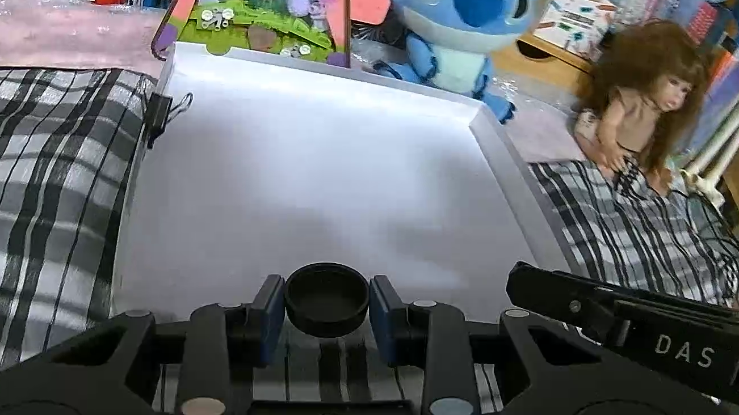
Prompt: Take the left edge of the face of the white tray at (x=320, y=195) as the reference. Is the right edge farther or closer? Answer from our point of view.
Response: farther

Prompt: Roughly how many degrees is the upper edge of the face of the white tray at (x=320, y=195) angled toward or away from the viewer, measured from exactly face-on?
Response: away from the viewer by 40°

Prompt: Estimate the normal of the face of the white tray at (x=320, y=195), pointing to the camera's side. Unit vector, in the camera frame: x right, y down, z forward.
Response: (0.38, -0.60, -0.70)

